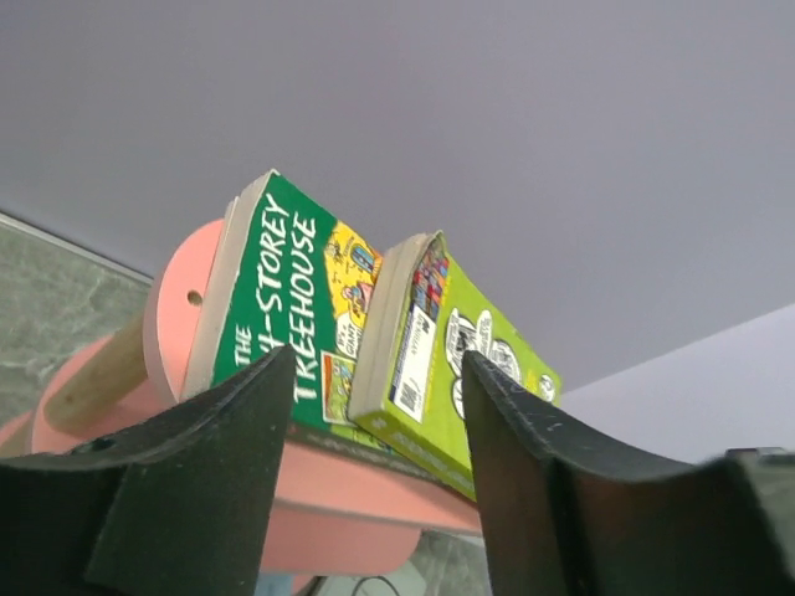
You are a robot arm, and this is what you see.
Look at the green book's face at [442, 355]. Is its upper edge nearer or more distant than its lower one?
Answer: more distant
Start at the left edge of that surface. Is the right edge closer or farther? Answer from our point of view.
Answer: farther
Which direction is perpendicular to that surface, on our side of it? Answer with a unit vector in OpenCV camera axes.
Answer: x=0.76, y=-0.29, z=-0.58
